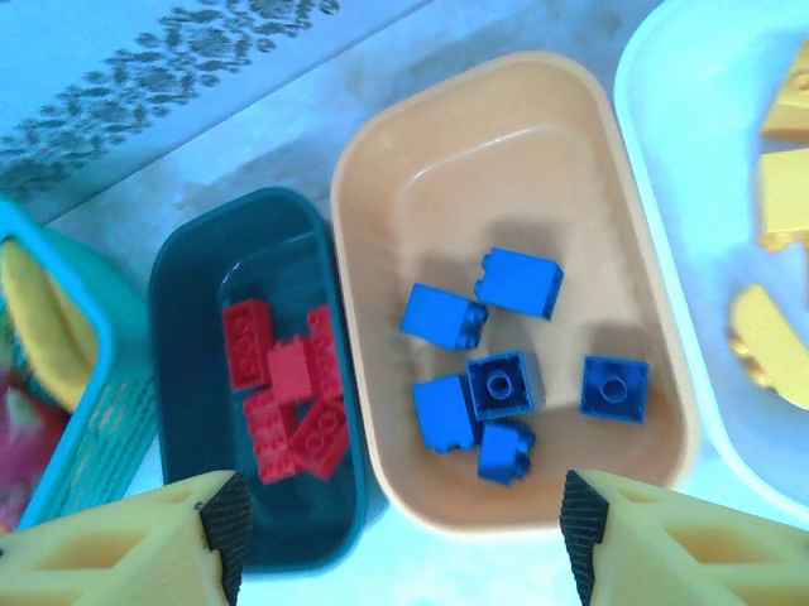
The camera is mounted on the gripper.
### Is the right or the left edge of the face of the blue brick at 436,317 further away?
Left

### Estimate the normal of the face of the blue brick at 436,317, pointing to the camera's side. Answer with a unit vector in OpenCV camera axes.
x=-0.47, y=-0.11, z=-0.88

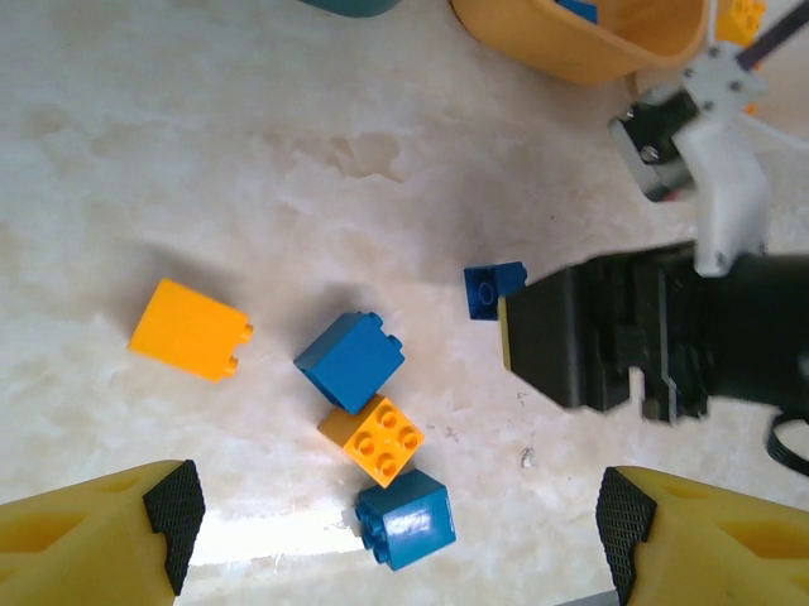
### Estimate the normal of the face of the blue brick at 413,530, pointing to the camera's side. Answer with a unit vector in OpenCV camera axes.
x=0.46, y=0.01, z=-0.89

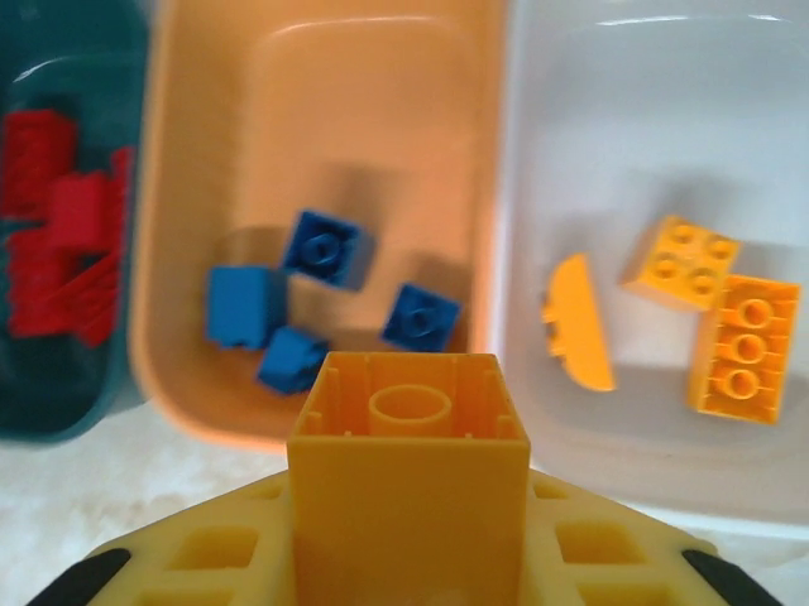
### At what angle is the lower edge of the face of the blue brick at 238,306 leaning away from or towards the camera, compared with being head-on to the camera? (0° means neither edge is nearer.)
3° towards

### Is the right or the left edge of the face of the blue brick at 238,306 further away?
Left

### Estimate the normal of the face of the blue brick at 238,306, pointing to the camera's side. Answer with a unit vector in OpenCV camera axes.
x=-0.21, y=-0.05, z=-0.98

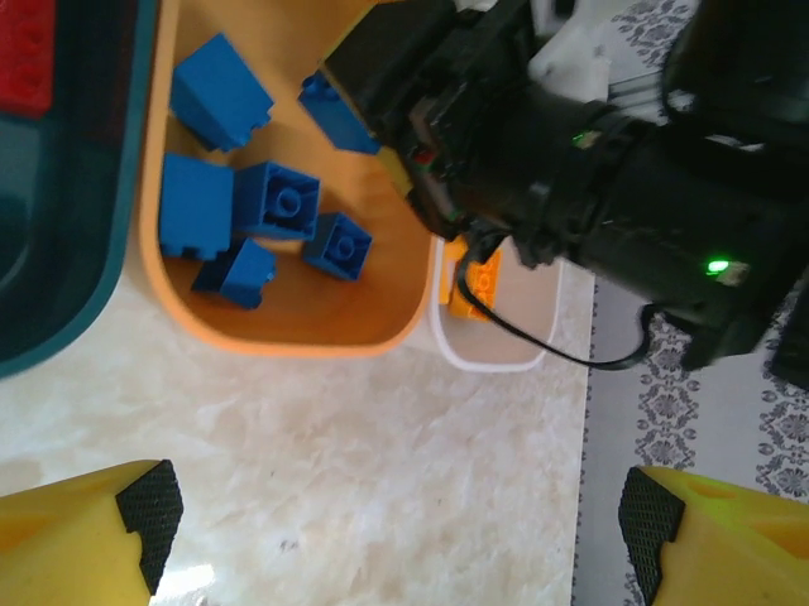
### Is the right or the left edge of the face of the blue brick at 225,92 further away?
Right

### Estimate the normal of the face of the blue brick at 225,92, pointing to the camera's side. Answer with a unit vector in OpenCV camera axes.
x=0.70, y=0.04, z=-0.71

